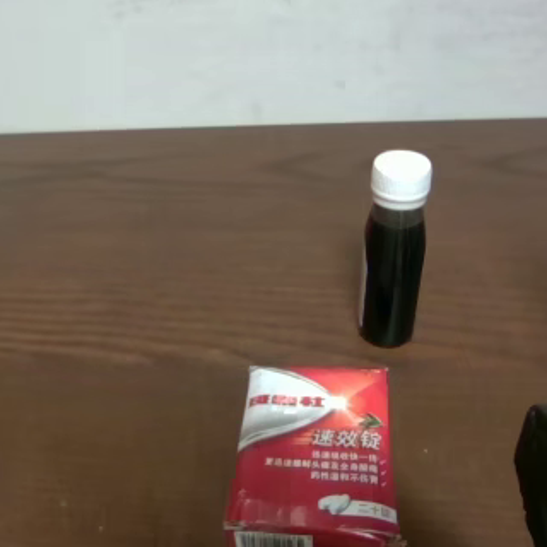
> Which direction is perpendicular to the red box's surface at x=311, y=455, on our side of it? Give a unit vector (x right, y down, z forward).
(-0.05, -0.77, -0.63)
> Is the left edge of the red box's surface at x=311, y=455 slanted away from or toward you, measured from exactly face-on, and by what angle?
0°
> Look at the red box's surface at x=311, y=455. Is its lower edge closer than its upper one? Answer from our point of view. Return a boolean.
true
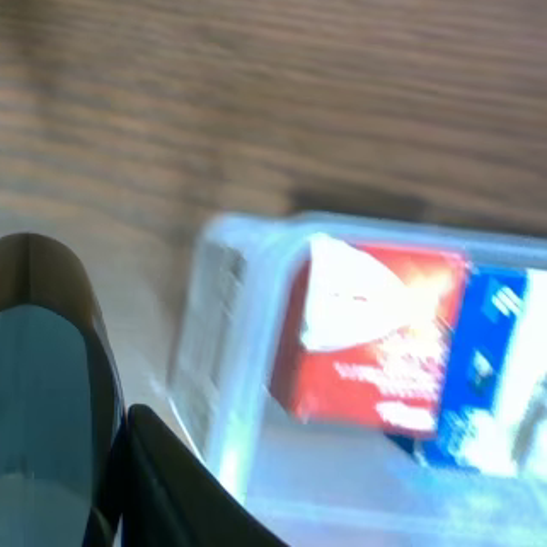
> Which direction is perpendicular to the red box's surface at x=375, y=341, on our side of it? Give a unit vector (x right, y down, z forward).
(0.42, 0.17, -0.89)
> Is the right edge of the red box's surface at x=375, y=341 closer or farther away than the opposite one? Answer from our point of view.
farther away
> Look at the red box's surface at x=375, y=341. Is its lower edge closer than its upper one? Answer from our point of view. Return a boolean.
false
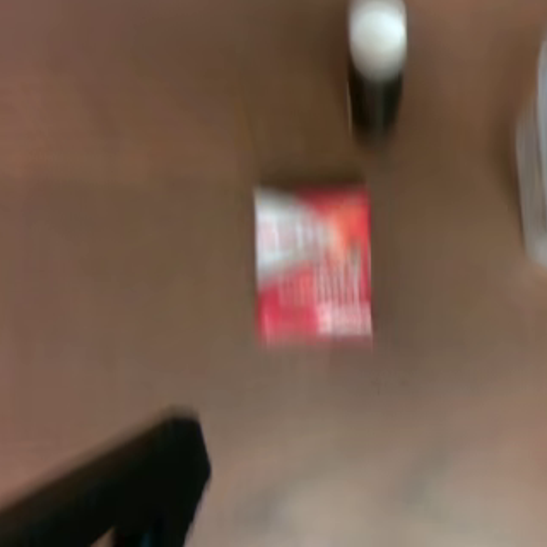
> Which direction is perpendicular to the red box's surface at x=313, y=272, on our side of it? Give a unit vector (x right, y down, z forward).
(-0.19, -0.15, -0.97)
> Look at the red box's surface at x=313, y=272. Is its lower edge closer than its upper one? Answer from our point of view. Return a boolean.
true
